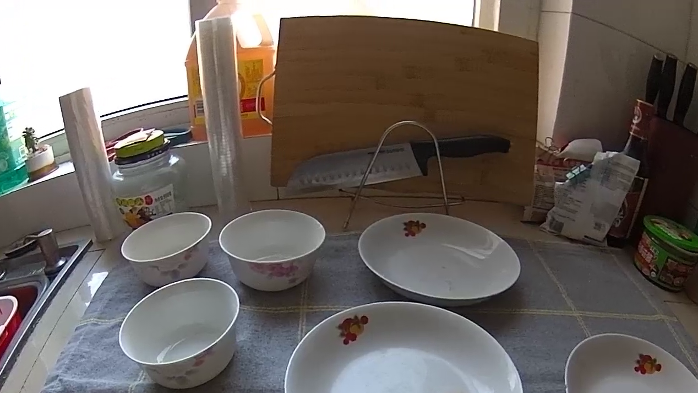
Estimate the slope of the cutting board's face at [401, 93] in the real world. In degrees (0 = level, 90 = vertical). 68°.
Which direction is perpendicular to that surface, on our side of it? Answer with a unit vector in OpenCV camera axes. x=-0.04, y=0.02, z=-1.00
